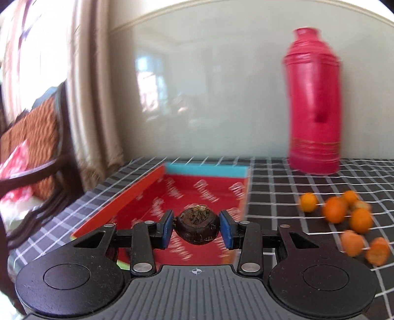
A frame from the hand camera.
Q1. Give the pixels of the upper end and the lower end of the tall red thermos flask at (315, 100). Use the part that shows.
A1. (305, 27) and (312, 173)

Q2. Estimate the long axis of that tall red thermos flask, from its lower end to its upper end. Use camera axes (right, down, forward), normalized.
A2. x=-0.13, y=-0.94, z=-0.32

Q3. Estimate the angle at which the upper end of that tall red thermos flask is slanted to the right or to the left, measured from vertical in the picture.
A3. 3 degrees to the left

